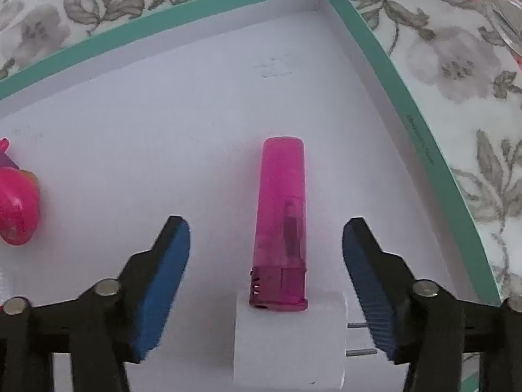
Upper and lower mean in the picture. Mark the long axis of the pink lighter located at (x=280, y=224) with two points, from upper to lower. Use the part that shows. (x=284, y=137) and (x=276, y=310)
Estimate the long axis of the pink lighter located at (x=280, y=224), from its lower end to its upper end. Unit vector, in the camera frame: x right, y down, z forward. [0.07, -0.84, 0.53]
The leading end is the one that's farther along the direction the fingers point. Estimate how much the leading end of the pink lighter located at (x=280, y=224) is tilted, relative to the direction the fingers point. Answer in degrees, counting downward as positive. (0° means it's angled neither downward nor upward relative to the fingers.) -32
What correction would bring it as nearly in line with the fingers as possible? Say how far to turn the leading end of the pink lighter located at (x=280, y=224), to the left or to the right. turn it 4 degrees left
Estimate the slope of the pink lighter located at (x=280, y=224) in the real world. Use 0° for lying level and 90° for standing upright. 18 degrees
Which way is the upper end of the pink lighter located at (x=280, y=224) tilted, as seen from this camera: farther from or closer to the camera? farther
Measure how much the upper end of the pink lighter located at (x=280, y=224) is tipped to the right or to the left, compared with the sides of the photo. 2 degrees right
